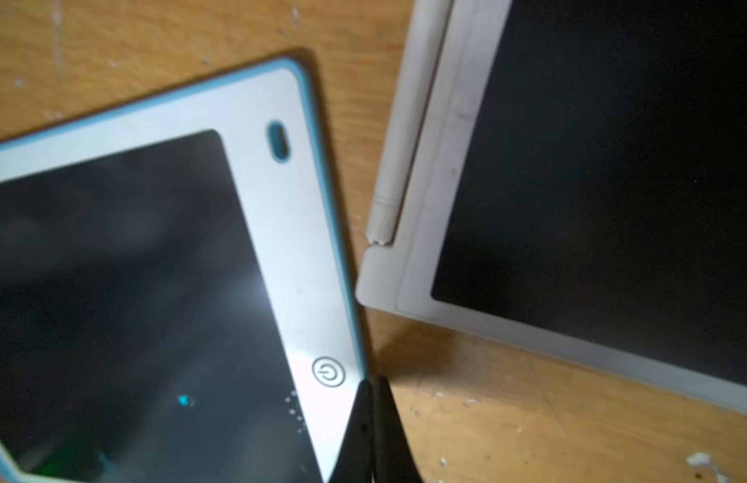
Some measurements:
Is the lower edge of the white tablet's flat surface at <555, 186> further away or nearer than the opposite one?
further away
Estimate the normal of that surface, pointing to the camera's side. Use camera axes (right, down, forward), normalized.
x=-0.16, y=0.33, z=-0.93
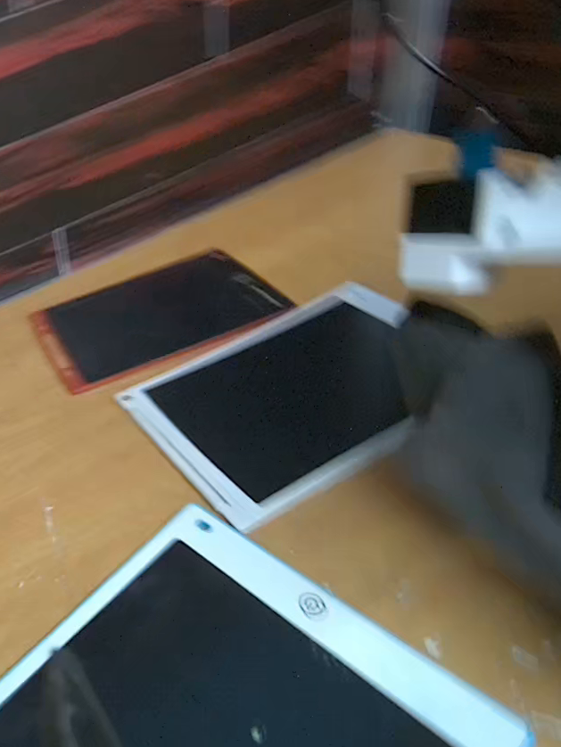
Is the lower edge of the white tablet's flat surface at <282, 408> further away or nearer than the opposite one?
nearer
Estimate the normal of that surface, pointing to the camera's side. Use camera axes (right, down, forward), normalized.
x=0.03, y=-0.78, z=-0.63
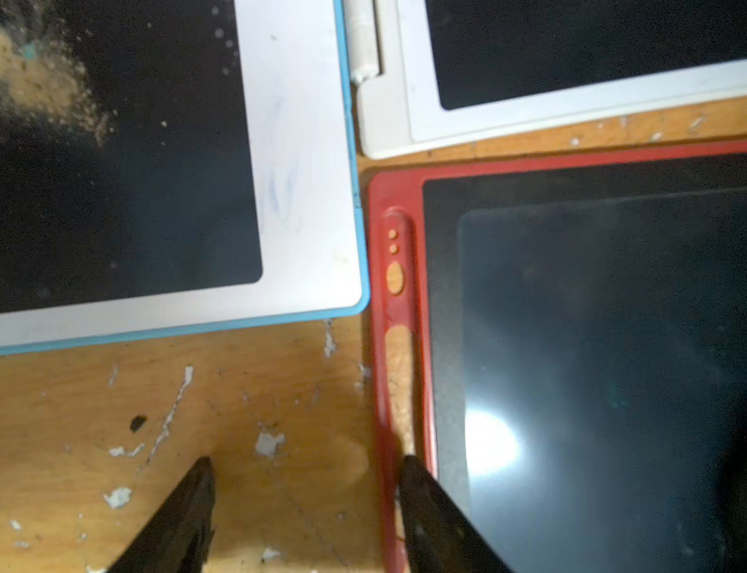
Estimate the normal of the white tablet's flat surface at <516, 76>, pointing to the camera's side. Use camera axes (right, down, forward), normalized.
x=0.20, y=0.07, z=-0.98
